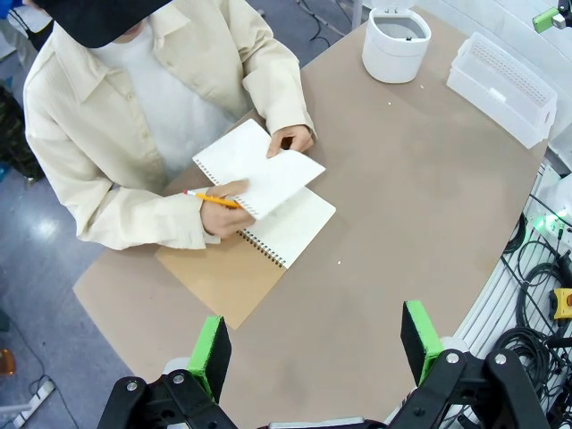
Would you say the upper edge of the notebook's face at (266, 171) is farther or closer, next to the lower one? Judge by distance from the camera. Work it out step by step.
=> Normal (right, down, forward): (-0.09, -0.51, -0.86)
Result: Farther
